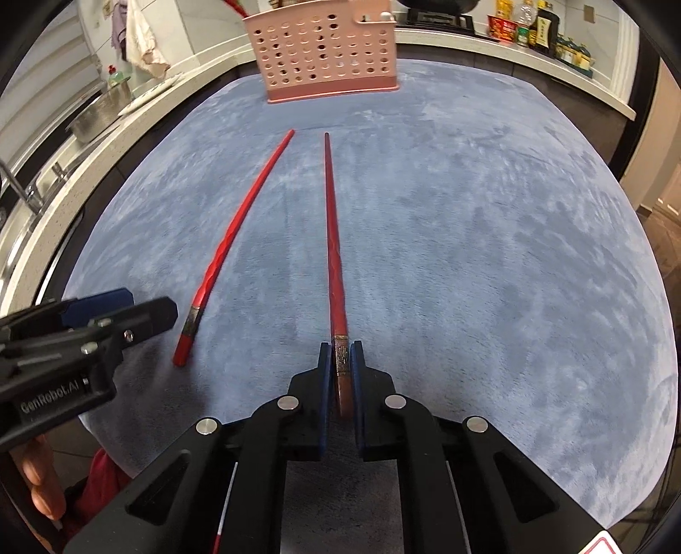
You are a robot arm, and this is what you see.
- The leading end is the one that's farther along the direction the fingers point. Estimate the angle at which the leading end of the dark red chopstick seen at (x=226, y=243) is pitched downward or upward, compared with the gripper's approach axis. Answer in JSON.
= {"direction": "up", "degrees": 48}
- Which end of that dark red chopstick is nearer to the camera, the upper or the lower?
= lower
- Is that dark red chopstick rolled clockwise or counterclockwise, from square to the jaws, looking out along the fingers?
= CW
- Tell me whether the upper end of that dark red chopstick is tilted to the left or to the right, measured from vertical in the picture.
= right
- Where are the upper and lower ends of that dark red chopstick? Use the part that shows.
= (x=293, y=130) and (x=177, y=366)
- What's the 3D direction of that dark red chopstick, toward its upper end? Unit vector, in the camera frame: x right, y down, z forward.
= x=0.20, y=-0.86, z=0.47
